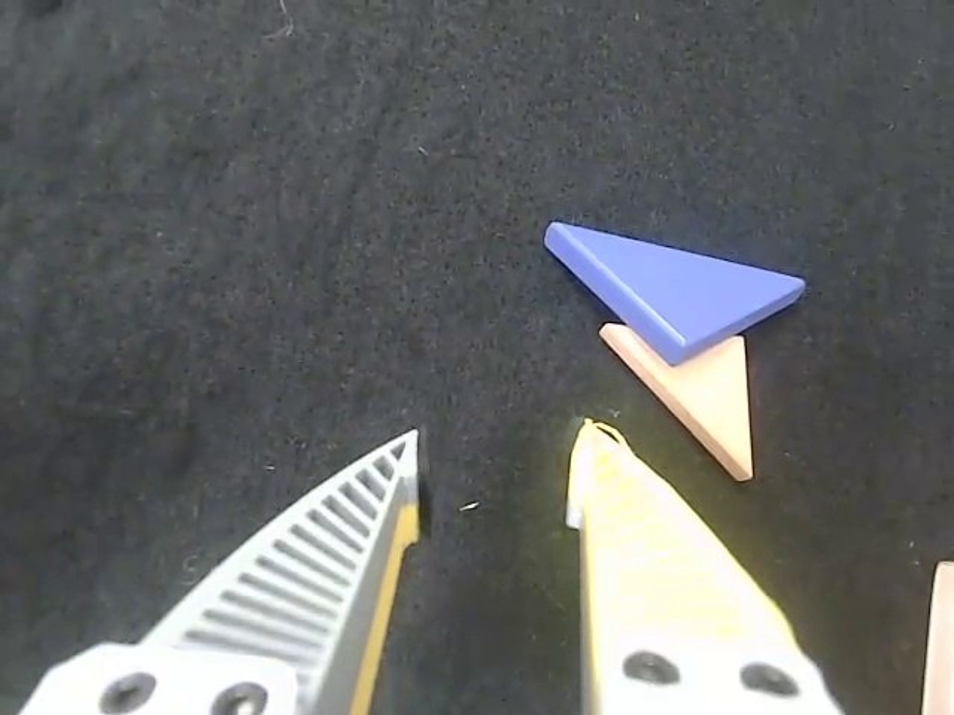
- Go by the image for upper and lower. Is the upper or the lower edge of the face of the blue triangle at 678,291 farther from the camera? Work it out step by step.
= Normal (right, down, forward): (0.15, -0.54, -0.83)
Result: the upper edge
